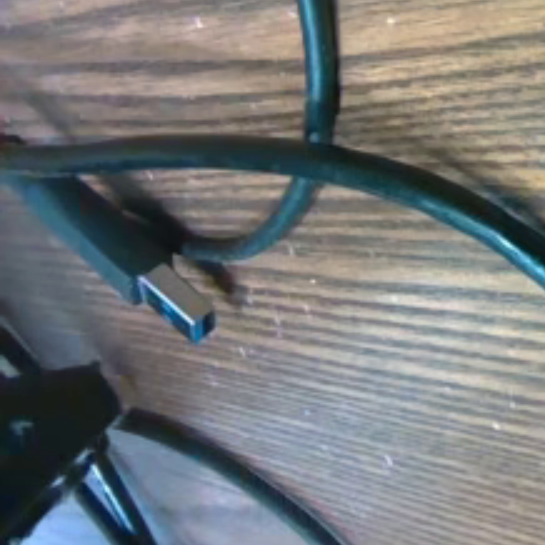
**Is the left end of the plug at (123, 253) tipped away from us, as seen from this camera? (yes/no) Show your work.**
Ends: left (26, 168); right (211, 331)
Axis, right to left (right, down, forward): (-0.66, -0.69, 0.30)
Result: yes

